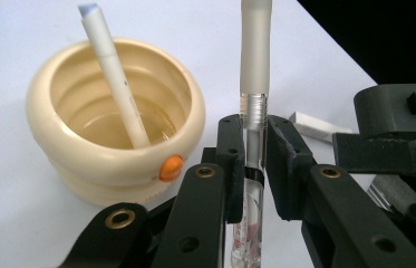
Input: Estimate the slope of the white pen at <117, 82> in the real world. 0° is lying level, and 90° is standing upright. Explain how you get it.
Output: Ends: lower <143, 147>; upper <86, 5>
Axis, upper to lower (right, down, forward): [0.17, 0.82, 0.54]
Up: [0.31, -0.44, -0.84]
Result: 50 degrees
